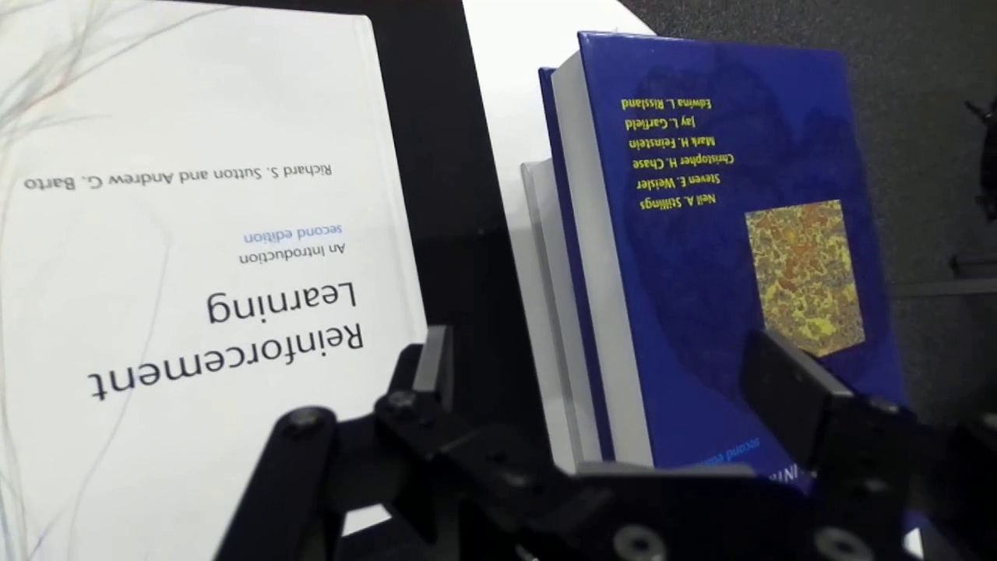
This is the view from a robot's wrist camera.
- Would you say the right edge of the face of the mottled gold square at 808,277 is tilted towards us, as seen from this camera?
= no
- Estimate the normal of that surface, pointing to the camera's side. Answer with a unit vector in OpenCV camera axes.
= x=0.46, y=-0.09, z=-0.88
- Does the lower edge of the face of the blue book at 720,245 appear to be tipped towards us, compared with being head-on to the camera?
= yes
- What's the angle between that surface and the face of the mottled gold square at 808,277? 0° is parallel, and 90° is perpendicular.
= 1 deg
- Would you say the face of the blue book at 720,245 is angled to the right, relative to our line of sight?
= yes
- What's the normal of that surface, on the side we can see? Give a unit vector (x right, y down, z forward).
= x=0.45, y=-0.09, z=-0.89
